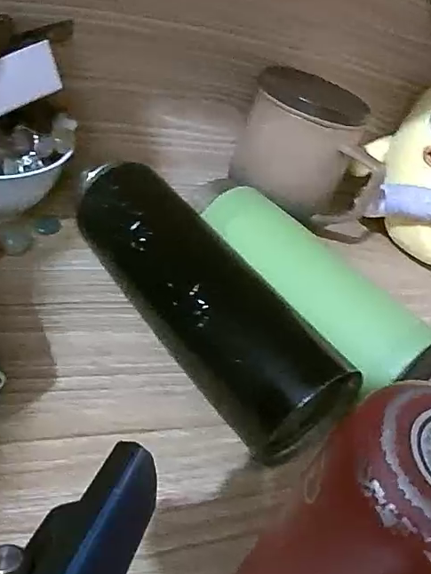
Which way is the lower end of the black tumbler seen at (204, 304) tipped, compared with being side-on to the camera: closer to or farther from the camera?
closer to the camera
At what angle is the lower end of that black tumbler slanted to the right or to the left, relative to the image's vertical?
39° to the right
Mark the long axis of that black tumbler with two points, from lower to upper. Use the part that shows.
(318, 437) and (96, 168)
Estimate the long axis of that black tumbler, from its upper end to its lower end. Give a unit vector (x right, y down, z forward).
[0.54, 0.63, -0.56]
